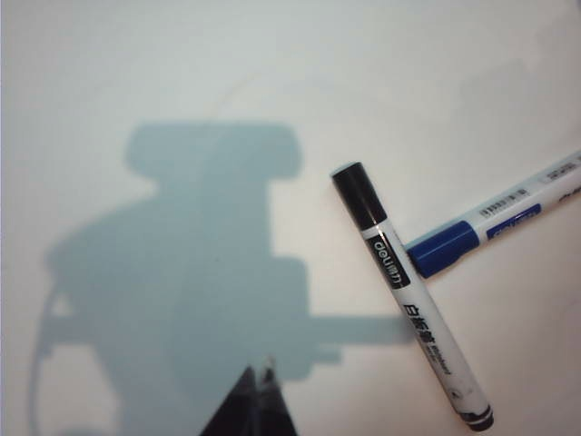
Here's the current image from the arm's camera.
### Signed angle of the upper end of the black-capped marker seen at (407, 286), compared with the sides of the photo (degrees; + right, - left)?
-28

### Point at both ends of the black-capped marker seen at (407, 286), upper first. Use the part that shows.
(343, 166) and (483, 429)

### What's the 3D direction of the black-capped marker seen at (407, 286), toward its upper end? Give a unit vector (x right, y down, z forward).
(-0.47, -0.88, -0.02)

